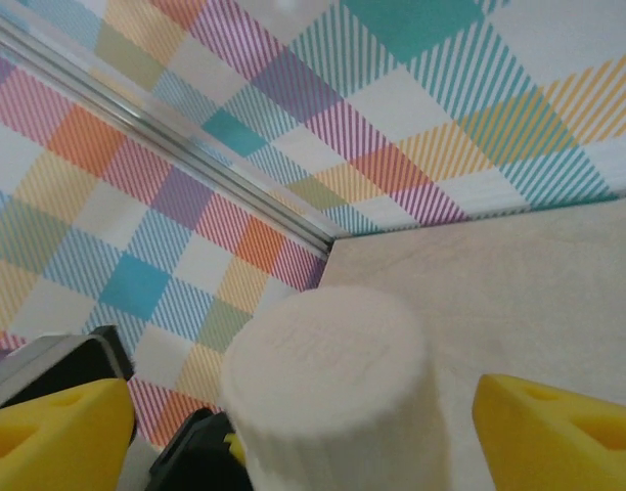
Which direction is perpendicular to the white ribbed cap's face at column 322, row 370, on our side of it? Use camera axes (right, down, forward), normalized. x=-0.20, y=-0.87, z=-0.46
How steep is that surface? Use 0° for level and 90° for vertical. 39°
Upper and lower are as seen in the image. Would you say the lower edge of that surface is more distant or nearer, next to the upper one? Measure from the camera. nearer
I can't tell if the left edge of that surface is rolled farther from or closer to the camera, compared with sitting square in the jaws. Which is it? farther
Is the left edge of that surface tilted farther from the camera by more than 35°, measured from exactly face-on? no
